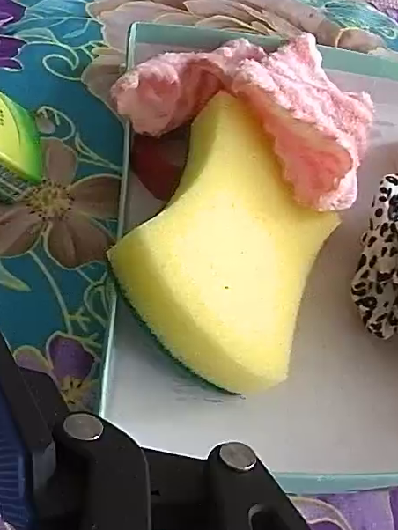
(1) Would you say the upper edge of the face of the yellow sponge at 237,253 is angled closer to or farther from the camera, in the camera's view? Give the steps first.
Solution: Normal (right, down, forward): (0.57, -0.30, -0.76)
Result: farther from the camera
